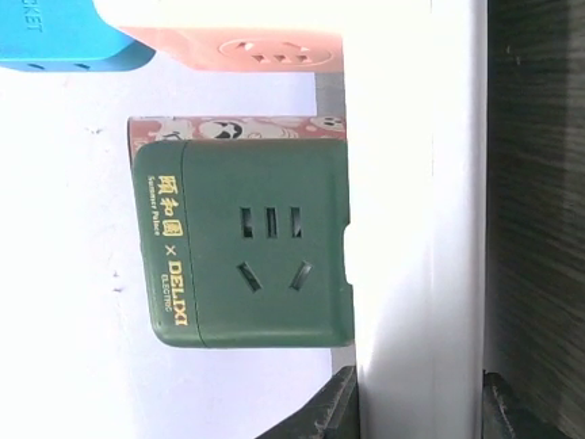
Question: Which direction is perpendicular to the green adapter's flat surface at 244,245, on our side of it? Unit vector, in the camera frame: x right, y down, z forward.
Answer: [-0.31, 0.06, -0.95]

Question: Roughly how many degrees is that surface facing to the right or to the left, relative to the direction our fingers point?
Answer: Left by 4 degrees.

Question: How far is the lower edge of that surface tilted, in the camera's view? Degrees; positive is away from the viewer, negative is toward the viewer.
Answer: 7

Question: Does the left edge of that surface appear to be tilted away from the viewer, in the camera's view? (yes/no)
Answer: Yes.

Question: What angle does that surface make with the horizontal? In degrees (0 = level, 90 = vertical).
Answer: 64 degrees.

